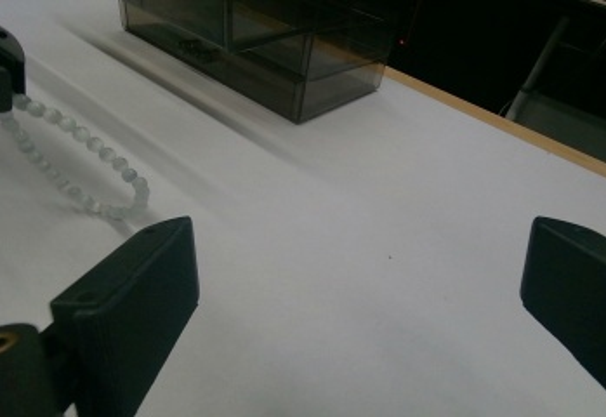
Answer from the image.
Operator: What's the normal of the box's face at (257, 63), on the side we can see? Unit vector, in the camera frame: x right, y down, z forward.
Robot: [-0.62, 0.41, -0.67]
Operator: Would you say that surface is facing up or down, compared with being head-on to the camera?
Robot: Down.
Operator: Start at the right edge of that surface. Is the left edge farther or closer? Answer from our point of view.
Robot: Farther.
